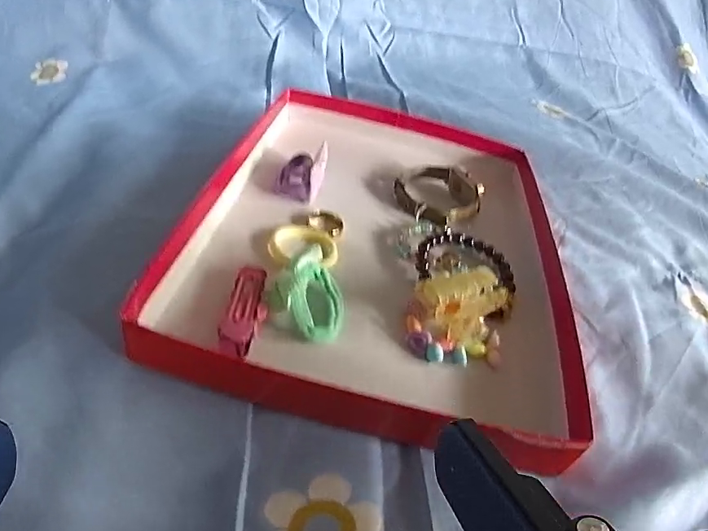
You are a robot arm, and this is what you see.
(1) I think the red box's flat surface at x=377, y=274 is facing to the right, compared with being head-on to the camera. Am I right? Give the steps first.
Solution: Normal (right, down, forward): [0.18, -0.75, -0.63]
Result: Yes
